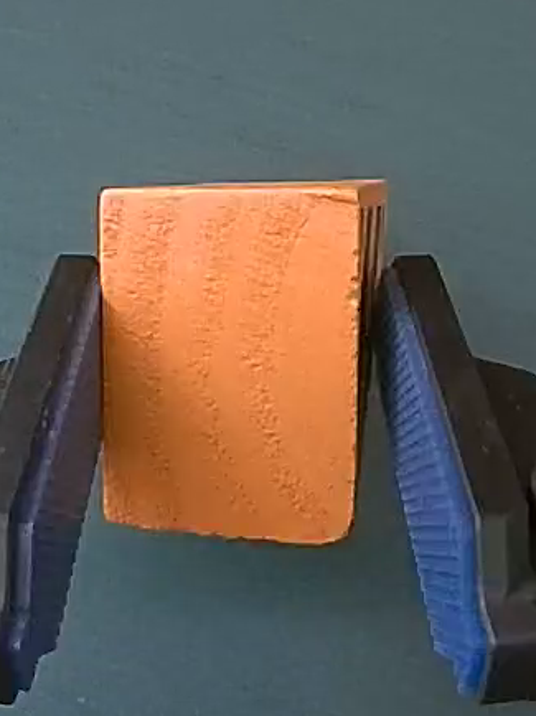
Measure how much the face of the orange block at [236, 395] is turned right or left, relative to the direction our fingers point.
Left by 16°

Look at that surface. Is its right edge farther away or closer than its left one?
Closer

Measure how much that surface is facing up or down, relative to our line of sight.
Down by 20°

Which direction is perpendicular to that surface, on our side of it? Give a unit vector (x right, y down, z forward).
x=-0.24, y=0.30, z=-0.92

